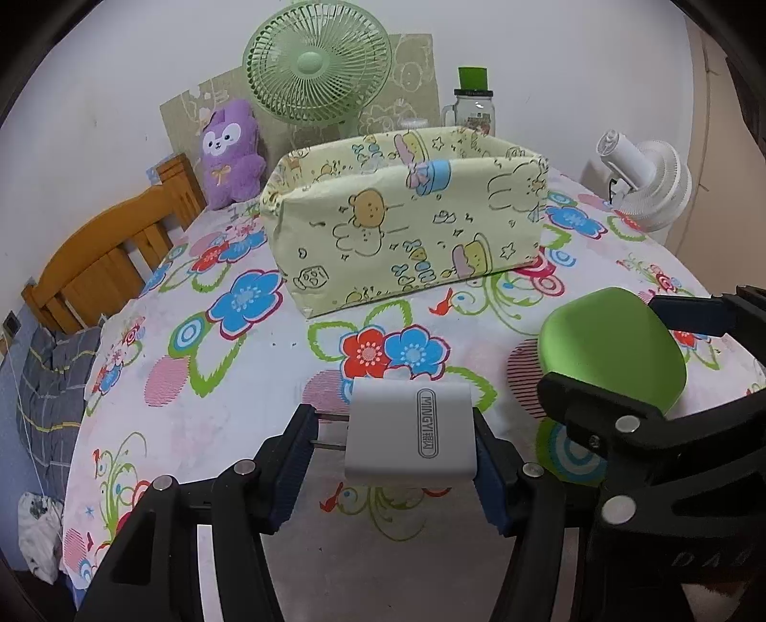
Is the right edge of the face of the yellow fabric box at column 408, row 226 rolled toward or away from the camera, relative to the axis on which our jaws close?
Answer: Away from the camera
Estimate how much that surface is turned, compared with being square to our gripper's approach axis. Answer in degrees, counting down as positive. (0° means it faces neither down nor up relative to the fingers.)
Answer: 32
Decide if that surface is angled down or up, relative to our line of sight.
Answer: Down
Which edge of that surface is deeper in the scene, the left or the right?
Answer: The right edge
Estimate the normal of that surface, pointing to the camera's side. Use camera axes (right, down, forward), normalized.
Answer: [0.23, 0.66, -0.71]
